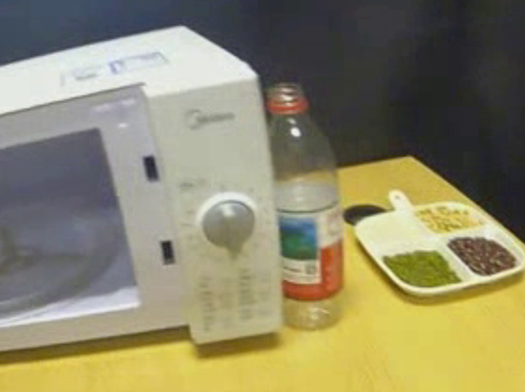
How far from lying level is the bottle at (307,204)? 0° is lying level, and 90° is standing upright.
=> 76°
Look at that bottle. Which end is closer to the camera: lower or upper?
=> the upper end
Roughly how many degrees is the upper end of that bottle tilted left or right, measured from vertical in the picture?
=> left by 7°
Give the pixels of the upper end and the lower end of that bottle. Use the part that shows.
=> (286,82) and (314,327)
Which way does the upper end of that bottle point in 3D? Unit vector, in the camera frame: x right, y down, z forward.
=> [-0.11, -0.96, -0.26]
